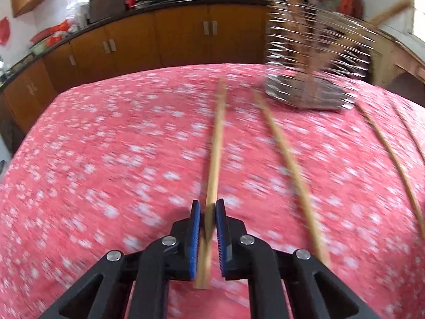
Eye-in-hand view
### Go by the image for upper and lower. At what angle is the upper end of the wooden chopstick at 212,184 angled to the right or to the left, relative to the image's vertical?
6° to the right

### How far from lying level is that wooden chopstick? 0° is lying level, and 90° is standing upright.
0°

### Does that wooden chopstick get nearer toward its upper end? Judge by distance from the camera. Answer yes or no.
No

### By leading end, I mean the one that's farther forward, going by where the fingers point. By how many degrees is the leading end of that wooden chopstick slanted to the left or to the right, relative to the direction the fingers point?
7° to the right

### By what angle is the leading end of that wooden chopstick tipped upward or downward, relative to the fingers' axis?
36° upward

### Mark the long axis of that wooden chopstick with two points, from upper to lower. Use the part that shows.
222,79 and 200,289

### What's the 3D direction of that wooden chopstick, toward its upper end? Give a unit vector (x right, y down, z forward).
(0.09, -0.78, 0.62)

